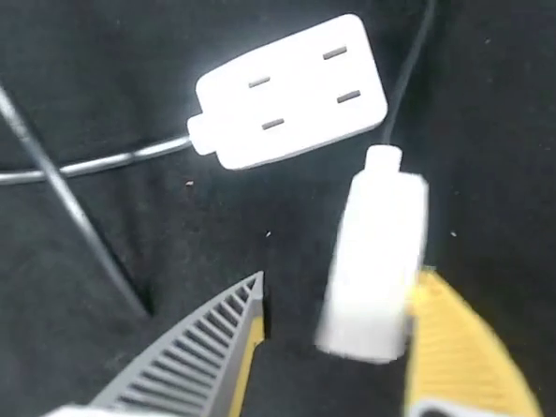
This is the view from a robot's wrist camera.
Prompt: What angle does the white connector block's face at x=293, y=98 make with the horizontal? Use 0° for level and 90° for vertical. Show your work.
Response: Normal (right, down, forward): [-0.13, 0.10, -0.99]
Up: [-0.08, 0.06, -0.99]
Result: 3 degrees

